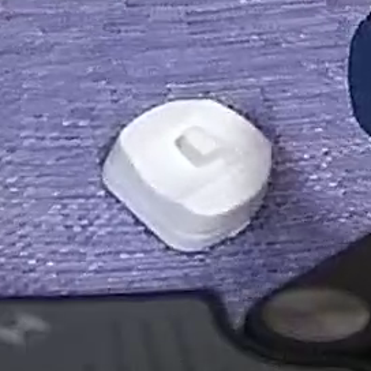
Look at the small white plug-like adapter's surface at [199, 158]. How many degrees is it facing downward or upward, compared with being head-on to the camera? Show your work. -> Normal (right, down, forward): x=0.11, y=-0.57, z=-0.82
Result: 36 degrees up
